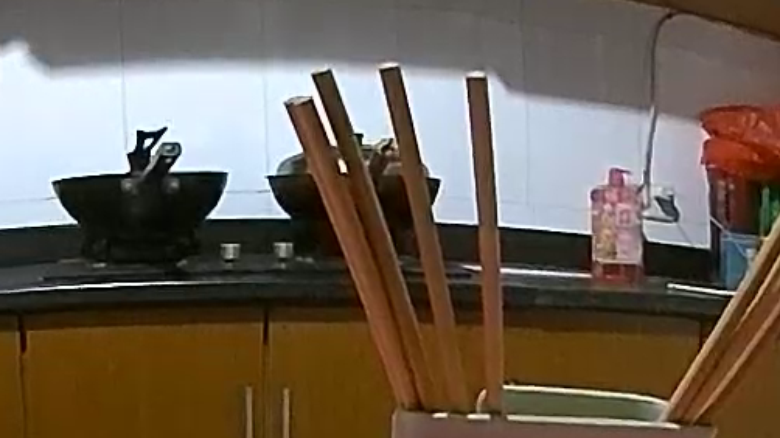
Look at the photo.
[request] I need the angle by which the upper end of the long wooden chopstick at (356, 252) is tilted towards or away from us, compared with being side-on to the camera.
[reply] 19 degrees towards us
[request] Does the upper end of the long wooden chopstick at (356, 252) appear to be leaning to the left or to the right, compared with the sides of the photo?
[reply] to the left
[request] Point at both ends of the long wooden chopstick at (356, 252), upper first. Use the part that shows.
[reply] (296, 96) and (410, 410)
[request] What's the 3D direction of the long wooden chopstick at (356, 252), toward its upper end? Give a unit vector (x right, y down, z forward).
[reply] x=-0.29, y=-0.91, z=-0.30
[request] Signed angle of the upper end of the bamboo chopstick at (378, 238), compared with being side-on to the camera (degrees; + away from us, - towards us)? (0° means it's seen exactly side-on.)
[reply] -15
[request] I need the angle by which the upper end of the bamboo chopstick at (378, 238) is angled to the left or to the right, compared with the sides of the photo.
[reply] 18 degrees to the left
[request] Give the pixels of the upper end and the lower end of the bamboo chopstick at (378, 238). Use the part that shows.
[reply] (320, 70) and (429, 410)
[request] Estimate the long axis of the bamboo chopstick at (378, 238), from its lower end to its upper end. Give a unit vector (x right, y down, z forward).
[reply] x=-0.27, y=-0.93, z=-0.24
